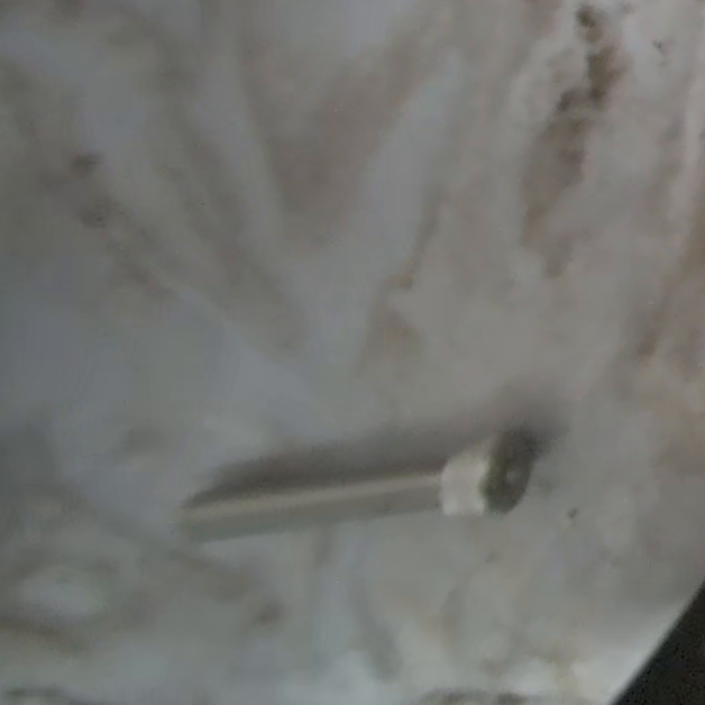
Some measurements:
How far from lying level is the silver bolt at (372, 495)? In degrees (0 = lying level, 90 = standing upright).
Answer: 8 deg
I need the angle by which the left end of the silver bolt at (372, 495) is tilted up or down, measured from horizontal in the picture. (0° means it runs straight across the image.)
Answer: down by 8 deg
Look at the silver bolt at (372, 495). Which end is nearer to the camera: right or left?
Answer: right
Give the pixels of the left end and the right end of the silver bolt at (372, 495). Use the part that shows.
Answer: (177, 523) and (530, 474)
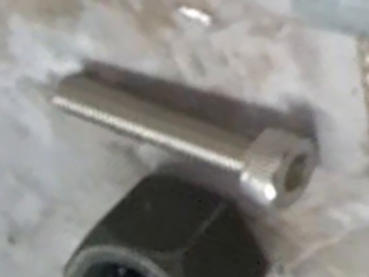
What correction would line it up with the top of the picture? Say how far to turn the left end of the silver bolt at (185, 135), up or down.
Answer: turn it down by 21 deg
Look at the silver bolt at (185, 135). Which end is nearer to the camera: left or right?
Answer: right
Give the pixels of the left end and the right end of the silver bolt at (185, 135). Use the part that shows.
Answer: (54, 84) and (307, 182)
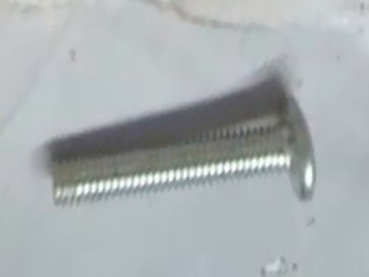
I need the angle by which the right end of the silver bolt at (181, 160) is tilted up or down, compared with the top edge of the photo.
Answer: up by 11 deg
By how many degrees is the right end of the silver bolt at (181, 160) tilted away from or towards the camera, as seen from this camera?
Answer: away by 7 deg
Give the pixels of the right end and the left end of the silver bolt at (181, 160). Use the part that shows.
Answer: (309, 135) and (51, 185)
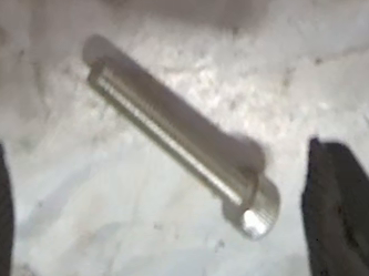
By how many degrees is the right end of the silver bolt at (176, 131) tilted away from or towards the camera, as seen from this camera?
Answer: away by 31 deg
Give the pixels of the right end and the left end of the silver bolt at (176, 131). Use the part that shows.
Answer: (276, 220) and (85, 48)
